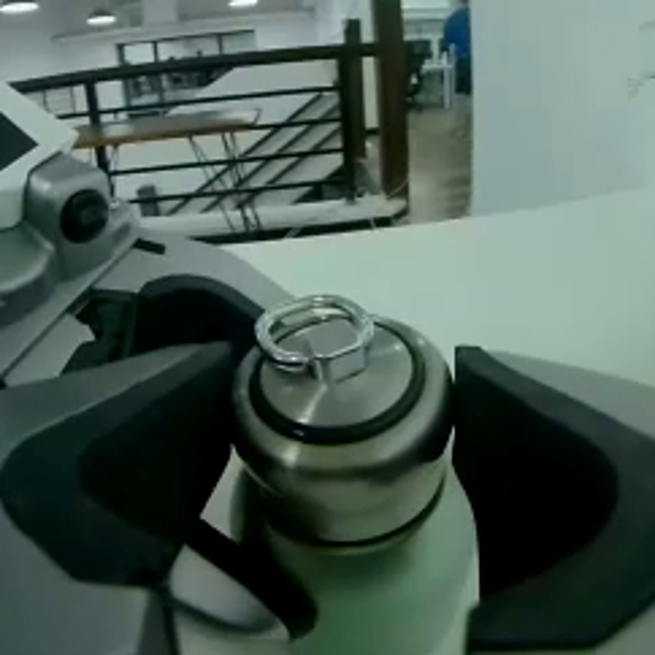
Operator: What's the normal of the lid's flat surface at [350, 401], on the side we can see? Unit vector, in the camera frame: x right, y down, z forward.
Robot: (0.00, -0.60, -0.80)
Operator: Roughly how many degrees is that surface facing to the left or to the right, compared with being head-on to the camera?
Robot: 3 deg to the right
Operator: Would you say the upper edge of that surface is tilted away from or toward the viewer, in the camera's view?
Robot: away from the viewer
